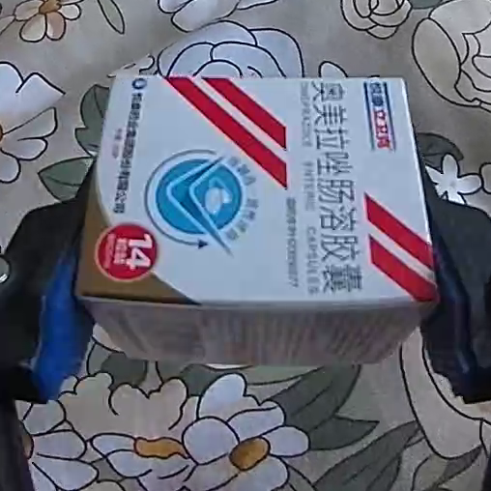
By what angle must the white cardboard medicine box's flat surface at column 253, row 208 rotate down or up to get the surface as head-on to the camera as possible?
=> Turn it 26° down.
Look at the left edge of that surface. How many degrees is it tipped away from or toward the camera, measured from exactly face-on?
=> 1° toward.
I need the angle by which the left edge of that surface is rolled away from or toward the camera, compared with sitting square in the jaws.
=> 1° toward.
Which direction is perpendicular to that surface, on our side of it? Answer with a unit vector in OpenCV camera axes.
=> [0.00, -0.38, -0.93]
